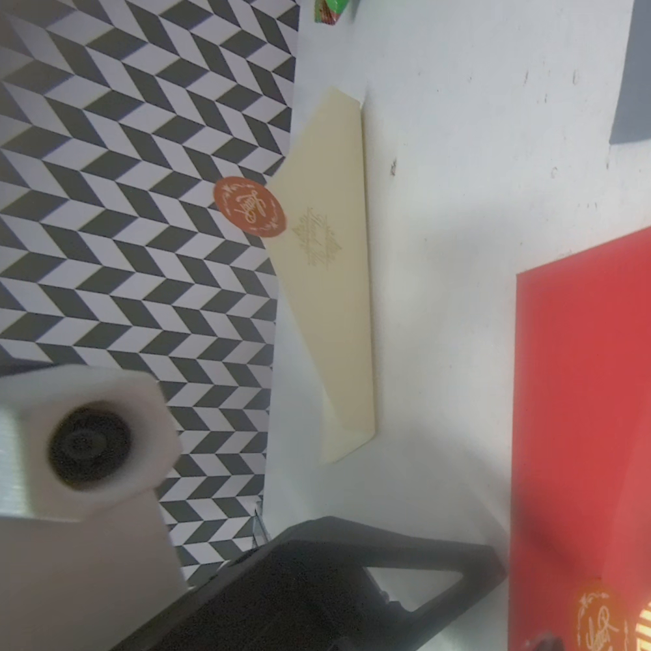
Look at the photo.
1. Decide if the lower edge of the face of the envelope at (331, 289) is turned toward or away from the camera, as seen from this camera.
Toward.
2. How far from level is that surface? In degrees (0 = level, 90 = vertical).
78 degrees.
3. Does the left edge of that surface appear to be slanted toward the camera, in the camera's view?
Yes.
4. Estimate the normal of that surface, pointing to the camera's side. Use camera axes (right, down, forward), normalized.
x=0.43, y=-0.30, z=-0.85
